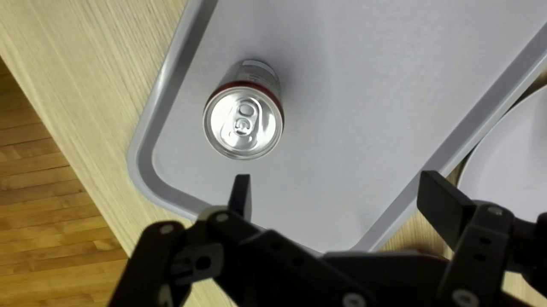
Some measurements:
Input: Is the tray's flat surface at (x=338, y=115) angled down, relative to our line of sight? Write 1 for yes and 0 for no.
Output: 1
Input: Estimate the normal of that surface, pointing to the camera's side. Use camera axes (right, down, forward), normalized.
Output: (-0.01, 0.43, -0.90)
